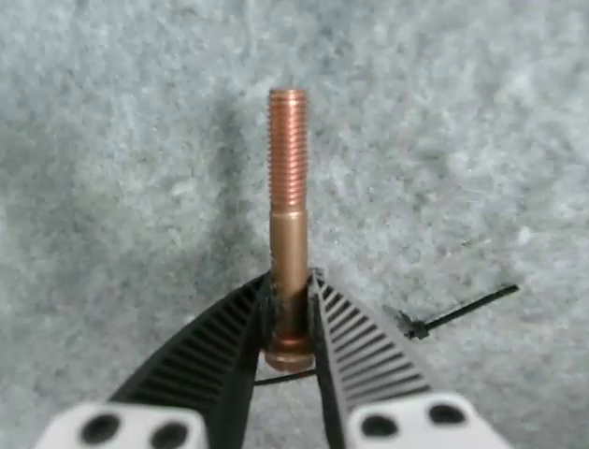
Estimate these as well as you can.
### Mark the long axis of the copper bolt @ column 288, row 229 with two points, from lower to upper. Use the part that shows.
column 289, row 371 and column 287, row 89

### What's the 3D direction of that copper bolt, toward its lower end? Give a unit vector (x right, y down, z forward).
x=0.00, y=0.94, z=0.35

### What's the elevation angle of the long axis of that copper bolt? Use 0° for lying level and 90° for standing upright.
1 degree

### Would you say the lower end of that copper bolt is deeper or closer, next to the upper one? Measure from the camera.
deeper

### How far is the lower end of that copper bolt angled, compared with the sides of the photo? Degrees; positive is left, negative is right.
0

